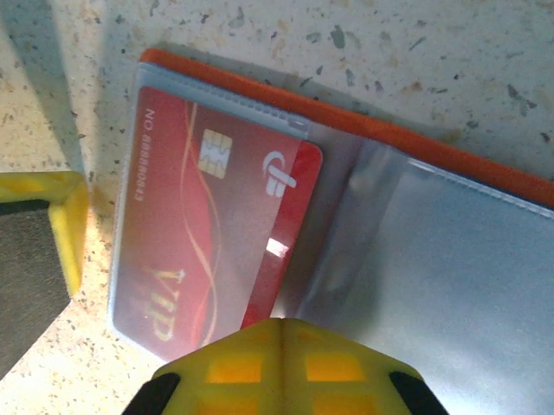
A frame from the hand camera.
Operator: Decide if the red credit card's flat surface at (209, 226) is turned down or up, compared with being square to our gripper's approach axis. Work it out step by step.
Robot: Normal (right, down, forward): (-0.36, 0.21, -0.91)
Fingers: (0.01, -0.43, 0.90)
Result: up
